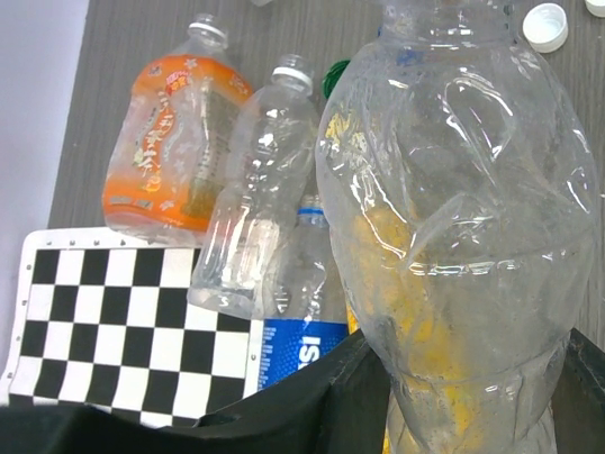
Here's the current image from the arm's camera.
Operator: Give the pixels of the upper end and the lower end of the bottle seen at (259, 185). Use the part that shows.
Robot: (301, 57) and (218, 312)
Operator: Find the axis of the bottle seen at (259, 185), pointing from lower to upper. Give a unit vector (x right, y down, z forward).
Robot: [0.28, -0.95, 0.15]
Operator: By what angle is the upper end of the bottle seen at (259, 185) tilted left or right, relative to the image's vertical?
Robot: 18 degrees right
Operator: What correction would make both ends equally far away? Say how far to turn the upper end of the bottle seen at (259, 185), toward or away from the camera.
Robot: Turn it 12 degrees toward the camera
